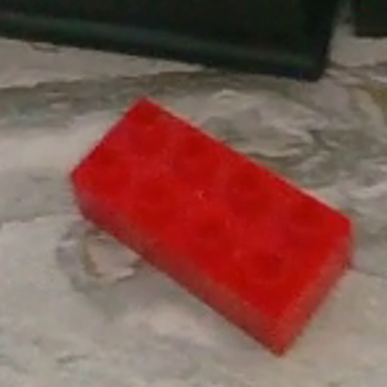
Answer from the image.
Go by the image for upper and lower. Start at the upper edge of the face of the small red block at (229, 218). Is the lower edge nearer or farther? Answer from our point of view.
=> nearer
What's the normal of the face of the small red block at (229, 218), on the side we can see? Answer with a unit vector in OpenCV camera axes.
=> [-0.02, -0.46, -0.89]
